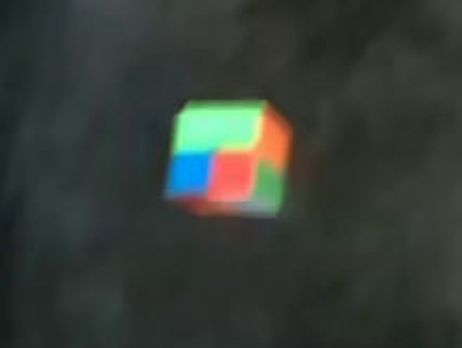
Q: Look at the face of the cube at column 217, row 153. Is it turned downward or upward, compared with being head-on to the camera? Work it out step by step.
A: Normal (right, down, forward): (-0.35, -0.25, -0.90)
Result: up
